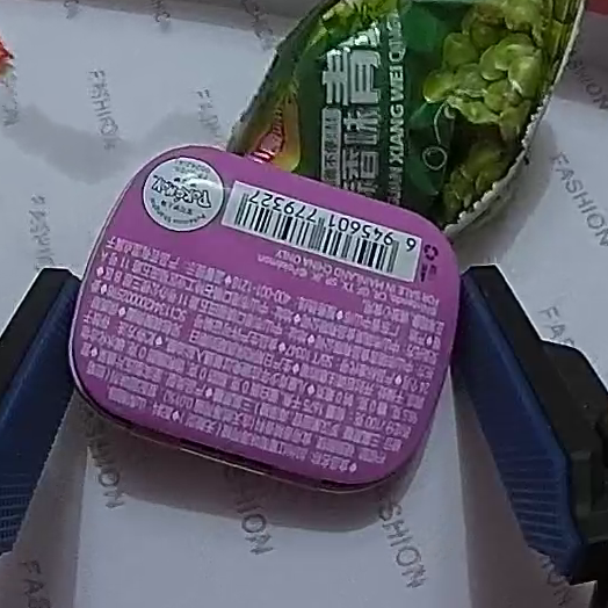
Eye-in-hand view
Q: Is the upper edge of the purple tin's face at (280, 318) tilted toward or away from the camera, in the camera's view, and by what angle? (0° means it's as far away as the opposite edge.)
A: away from the camera by 6°
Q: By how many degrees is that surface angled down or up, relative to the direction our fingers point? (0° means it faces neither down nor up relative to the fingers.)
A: up by 38°
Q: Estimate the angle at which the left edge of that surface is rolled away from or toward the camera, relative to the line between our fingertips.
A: toward the camera by 5°
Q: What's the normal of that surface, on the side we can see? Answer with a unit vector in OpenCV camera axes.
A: x=0.13, y=-0.12, z=-0.98
